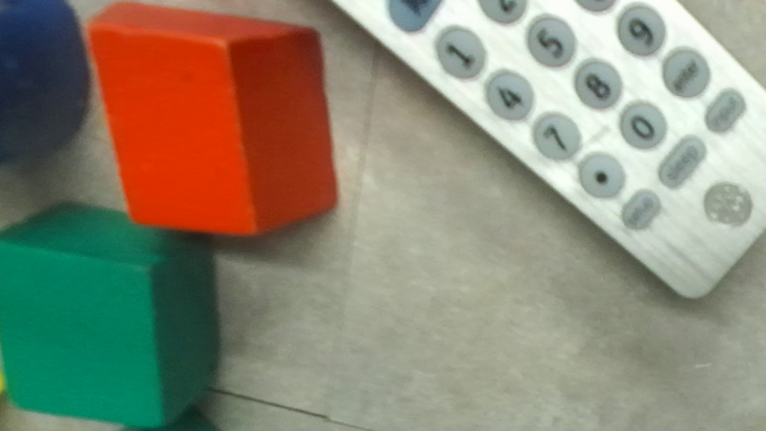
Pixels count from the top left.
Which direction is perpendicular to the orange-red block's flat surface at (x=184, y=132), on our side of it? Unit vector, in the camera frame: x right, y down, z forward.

(-0.26, 0.30, -0.92)

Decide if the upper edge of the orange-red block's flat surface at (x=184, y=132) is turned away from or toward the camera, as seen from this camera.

Toward.

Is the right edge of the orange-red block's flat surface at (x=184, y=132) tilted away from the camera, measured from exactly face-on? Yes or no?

No.

